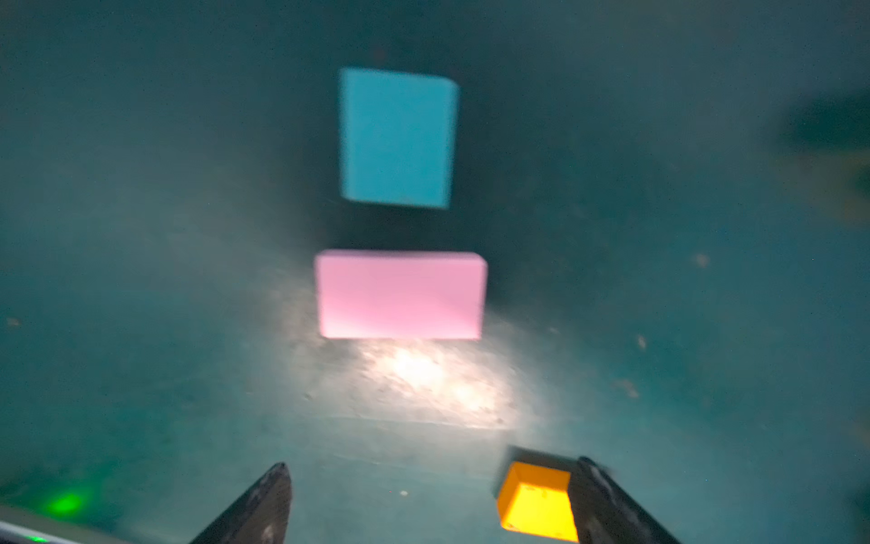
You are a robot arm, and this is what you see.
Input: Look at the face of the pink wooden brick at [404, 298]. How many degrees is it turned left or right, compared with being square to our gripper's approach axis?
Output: 2° right.
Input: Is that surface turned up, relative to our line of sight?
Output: Nope.
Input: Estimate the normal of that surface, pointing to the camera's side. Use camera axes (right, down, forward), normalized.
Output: x=0.07, y=0.24, z=-0.97
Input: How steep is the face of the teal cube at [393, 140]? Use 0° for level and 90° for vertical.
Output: 2°.
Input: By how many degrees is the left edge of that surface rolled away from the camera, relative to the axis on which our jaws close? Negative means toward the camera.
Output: -1
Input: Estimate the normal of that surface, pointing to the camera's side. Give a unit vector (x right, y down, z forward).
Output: x=0.05, y=0.22, z=-0.97
